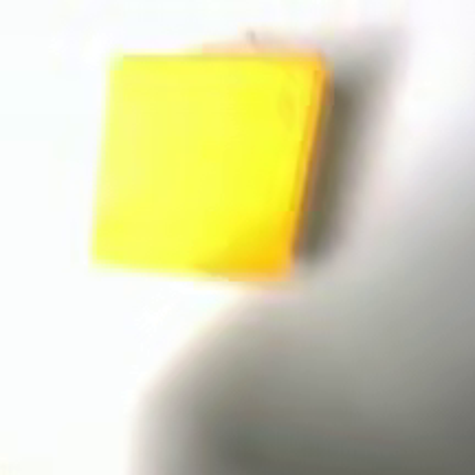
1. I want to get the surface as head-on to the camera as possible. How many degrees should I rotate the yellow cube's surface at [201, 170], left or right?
turn it right by 5°
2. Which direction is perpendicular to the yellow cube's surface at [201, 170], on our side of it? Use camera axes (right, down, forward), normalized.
[-0.06, 0.04, -1.00]
